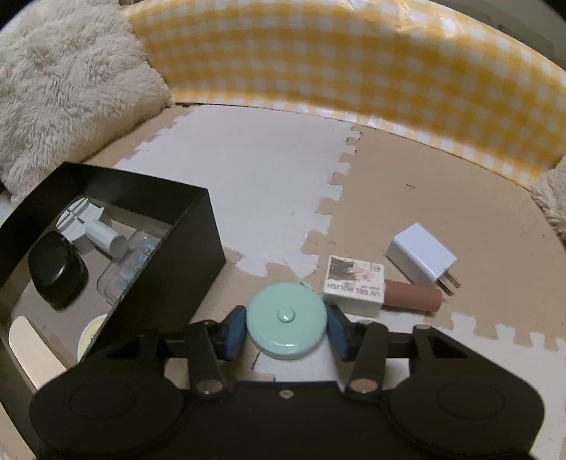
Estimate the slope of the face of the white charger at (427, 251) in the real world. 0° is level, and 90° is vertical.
3°
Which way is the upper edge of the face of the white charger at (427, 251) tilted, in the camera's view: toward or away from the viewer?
Away
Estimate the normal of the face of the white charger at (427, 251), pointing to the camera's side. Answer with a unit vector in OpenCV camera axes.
[-0.05, -0.69, -0.72]
